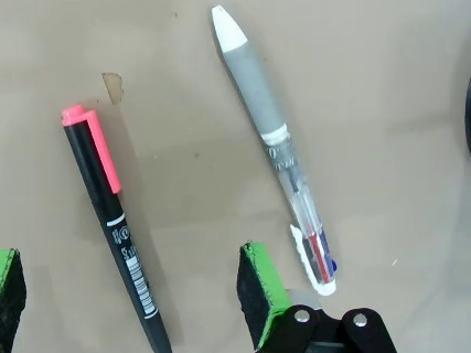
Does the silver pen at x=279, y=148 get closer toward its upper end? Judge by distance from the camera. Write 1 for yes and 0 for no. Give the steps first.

Ends: upper x=215, y=6; lower x=329, y=294
Axis, lower to upper (right, down, forward): (-0.38, -0.82, -0.43)
Result: 1

